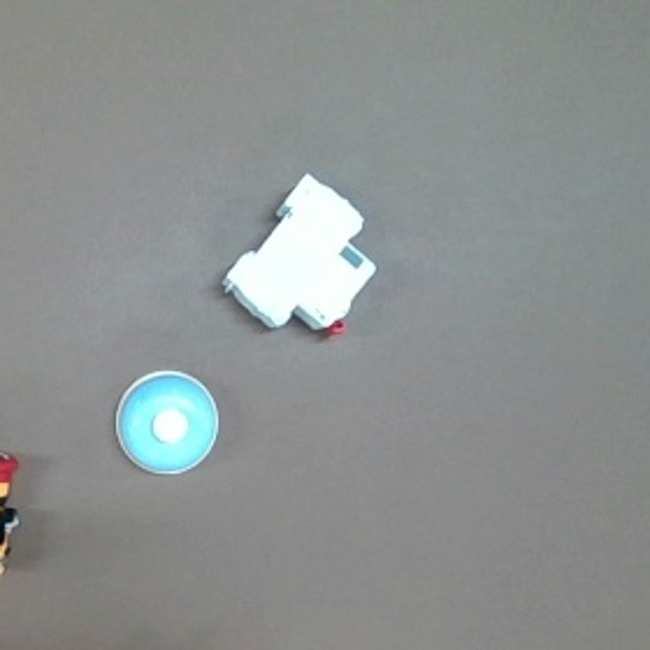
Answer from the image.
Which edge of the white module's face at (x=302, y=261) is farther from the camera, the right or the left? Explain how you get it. Normal (right, down, forward): x=0.18, y=-0.05, z=-0.98
Result: Right.
